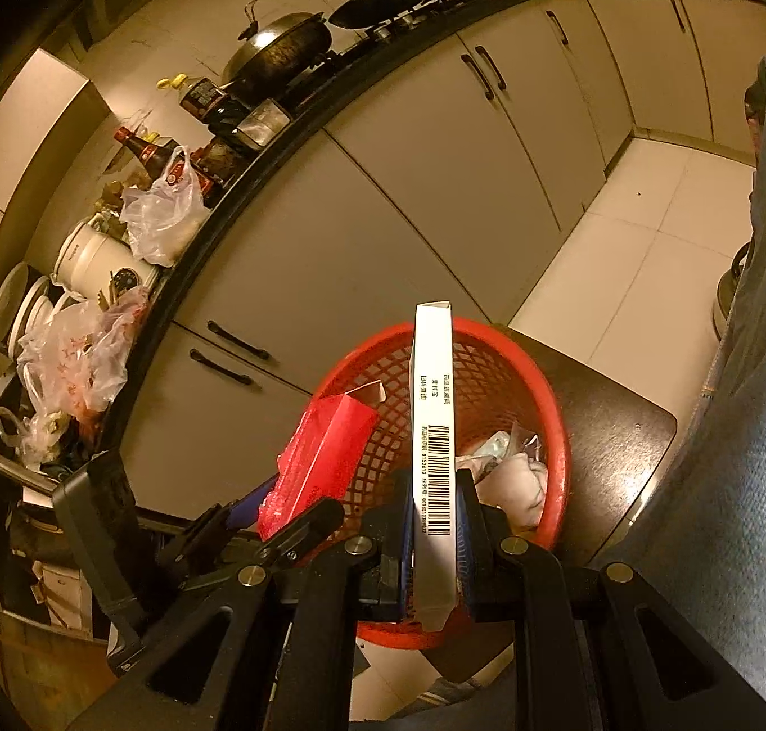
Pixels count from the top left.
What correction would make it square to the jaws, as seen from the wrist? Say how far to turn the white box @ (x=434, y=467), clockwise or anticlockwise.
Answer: Turn it clockwise by 1 degree
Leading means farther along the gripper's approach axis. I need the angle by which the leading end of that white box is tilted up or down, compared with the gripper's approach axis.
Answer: Up by 50 degrees
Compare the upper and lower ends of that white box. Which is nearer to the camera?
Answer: Lower
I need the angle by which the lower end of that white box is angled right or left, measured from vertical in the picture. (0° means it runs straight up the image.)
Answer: Right by 1 degree
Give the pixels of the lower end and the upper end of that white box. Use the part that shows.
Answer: (x=435, y=631) and (x=432, y=302)
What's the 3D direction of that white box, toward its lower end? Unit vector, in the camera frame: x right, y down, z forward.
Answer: [-0.05, 0.88, -0.48]
